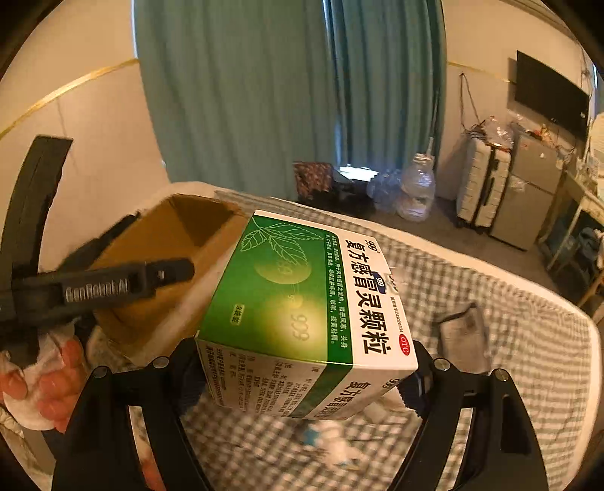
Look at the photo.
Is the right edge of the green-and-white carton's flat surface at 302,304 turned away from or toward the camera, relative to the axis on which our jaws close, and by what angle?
13° away from the camera.

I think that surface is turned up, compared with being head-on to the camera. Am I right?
Yes.

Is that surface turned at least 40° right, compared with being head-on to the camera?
No.

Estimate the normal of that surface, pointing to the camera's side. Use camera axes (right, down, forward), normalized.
x=0.22, y=-0.77, z=-0.60

